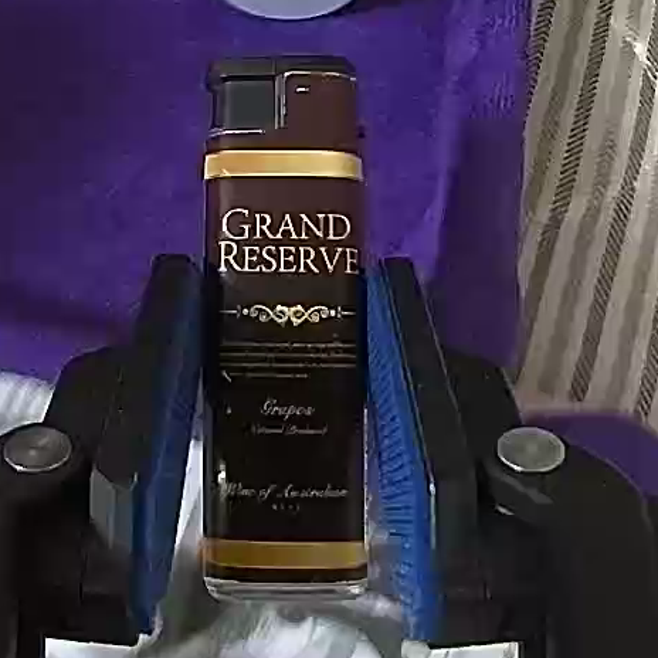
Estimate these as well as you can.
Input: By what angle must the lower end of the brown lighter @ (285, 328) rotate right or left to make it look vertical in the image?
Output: 0°
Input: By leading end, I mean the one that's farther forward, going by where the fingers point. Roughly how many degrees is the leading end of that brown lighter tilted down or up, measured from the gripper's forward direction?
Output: Up by 54°
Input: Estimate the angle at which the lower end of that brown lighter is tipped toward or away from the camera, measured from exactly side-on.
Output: Toward the camera by 4°
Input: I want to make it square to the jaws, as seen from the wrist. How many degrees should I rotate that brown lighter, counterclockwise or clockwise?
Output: Turn it counterclockwise by 1°
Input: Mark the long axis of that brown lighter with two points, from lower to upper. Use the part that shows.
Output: (283, 597) and (287, 57)
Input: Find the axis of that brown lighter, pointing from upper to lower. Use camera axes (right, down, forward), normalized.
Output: [0.00, 1.00, -0.06]
